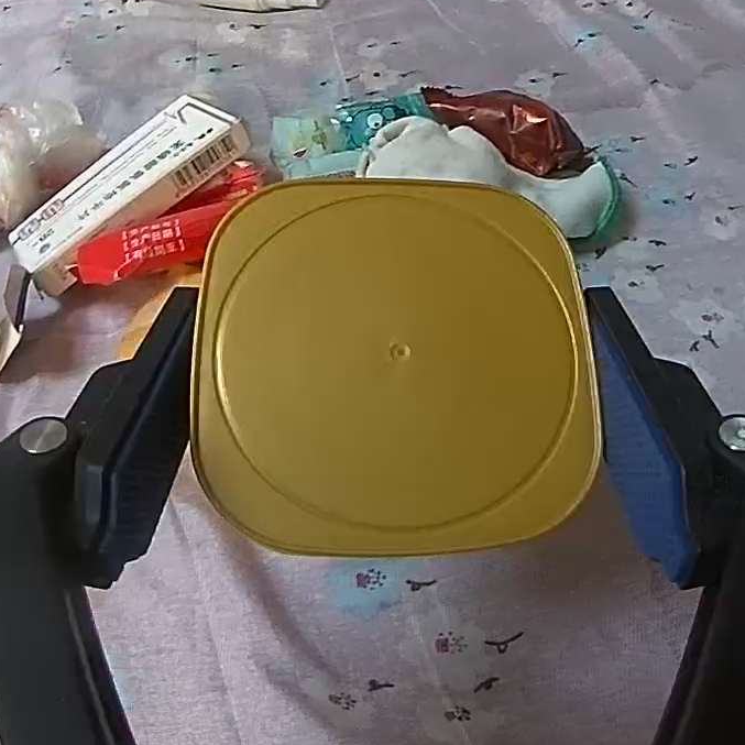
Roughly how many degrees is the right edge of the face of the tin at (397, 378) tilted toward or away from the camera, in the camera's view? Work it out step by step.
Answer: Normal (right, down, forward): [0.06, -0.27, -0.96]
Result: Away by 6 degrees
